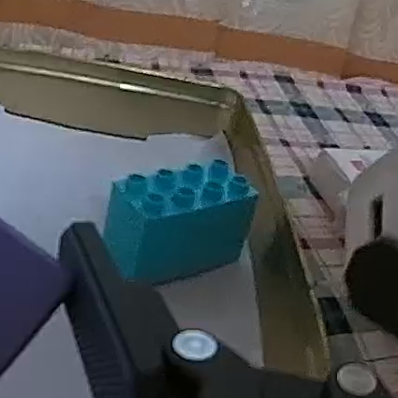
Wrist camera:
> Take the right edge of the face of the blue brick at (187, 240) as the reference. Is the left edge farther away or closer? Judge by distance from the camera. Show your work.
Normal (right, down, forward): x=0.57, y=0.49, z=-0.66
Result: Closer
